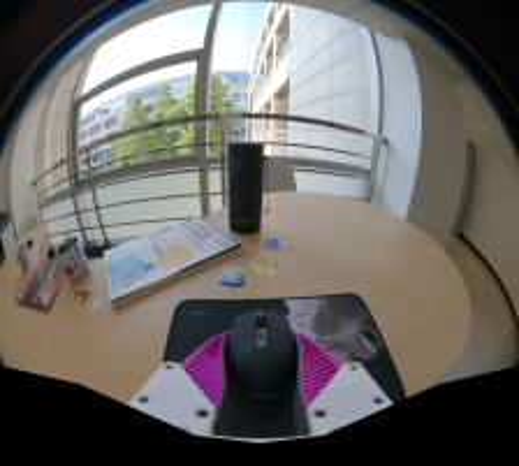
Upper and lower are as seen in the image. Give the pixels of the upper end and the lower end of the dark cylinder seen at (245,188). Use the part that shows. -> (245,144) and (245,233)
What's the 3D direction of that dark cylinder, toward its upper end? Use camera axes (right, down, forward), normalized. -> x=0.02, y=-0.89, z=-0.45
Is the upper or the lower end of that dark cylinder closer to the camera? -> the upper end
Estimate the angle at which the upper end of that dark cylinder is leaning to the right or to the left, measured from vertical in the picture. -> 0 deg
